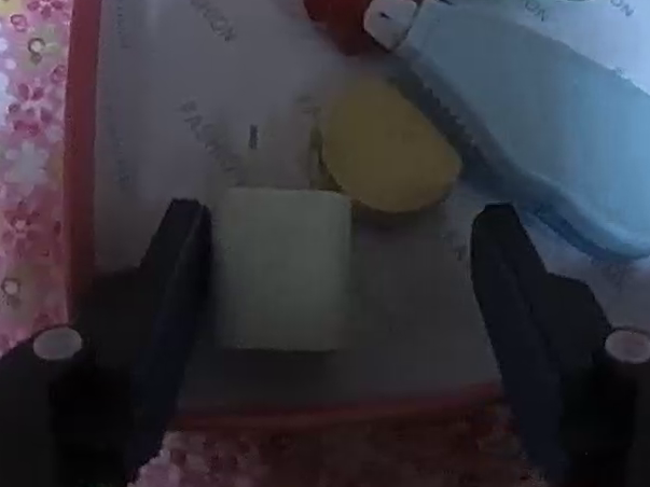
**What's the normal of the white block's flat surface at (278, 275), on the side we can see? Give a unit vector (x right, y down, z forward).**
[0.03, -0.12, -0.99]

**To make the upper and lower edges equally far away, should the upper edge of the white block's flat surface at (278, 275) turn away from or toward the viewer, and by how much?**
turn it toward the viewer by 4 deg

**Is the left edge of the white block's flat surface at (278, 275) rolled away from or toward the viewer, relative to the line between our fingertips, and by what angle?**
toward by 2 deg

